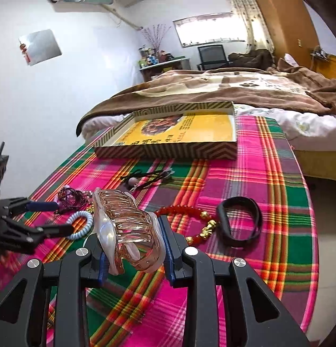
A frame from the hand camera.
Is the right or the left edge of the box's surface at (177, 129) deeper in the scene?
the left edge

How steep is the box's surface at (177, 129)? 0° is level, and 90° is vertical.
1 degree

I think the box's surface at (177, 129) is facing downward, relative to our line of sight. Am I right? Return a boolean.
false

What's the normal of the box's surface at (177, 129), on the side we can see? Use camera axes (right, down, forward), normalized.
x=-0.21, y=-0.77, z=-0.60

